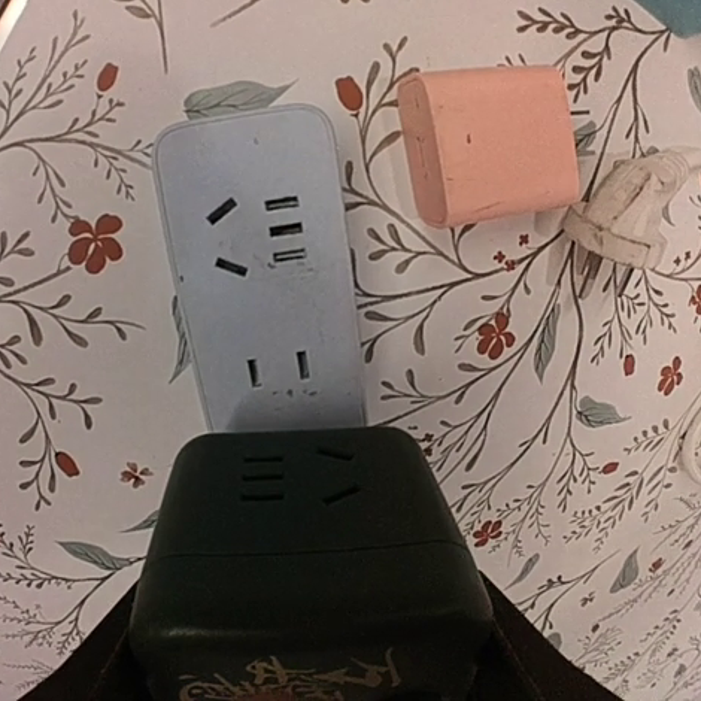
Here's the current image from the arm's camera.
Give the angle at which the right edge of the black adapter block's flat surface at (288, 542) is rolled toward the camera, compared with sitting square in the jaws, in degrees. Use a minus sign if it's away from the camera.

1

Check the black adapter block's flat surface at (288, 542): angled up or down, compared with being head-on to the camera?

Up

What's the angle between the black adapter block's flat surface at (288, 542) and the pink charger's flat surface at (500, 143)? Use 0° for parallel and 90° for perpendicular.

88°

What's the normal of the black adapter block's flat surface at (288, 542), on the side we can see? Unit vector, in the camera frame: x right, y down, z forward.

(-0.01, -0.92, -0.39)

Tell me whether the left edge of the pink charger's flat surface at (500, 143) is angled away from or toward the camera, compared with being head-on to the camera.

Toward

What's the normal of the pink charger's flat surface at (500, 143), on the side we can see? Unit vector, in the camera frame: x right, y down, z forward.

(0.19, 0.35, -0.92)

